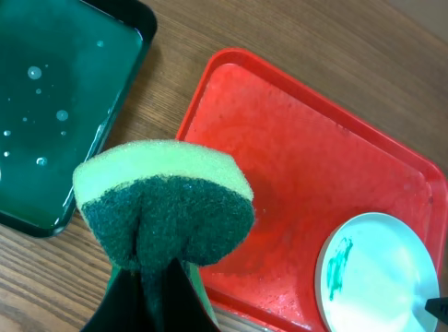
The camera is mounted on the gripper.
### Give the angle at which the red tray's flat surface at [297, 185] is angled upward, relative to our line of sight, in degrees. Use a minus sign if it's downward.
8

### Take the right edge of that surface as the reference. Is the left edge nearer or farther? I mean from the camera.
Nearer

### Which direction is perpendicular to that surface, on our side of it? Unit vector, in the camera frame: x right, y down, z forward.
[0.46, -0.16, -0.88]

